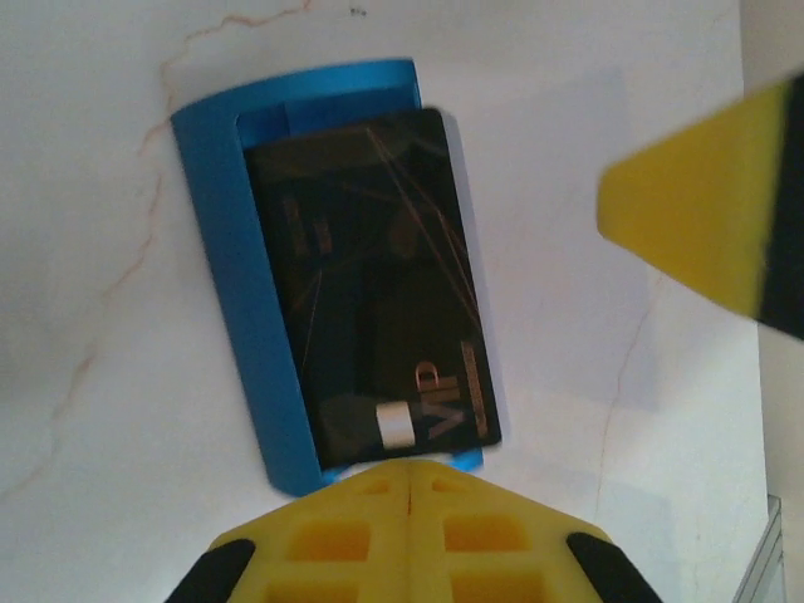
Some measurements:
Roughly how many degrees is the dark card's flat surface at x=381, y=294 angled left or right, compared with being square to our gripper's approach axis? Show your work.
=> Normal (right, down, forward): x=-0.01, y=0.13, z=-0.99
Fingers: x=0.01, y=-0.43, z=0.90
Result: 0°
